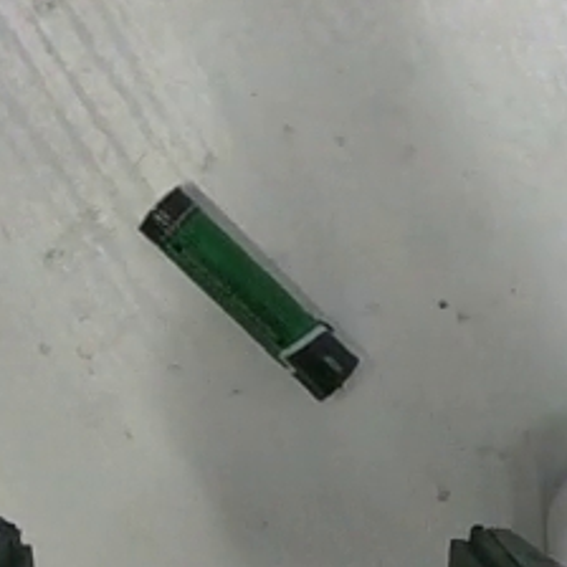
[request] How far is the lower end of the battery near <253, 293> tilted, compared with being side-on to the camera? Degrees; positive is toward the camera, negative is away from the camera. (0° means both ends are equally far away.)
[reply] -2
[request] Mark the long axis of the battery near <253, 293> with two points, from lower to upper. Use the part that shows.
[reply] <343, 385> and <161, 200>
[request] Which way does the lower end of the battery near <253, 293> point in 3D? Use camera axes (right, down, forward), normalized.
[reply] [0.70, 0.71, 0.05]
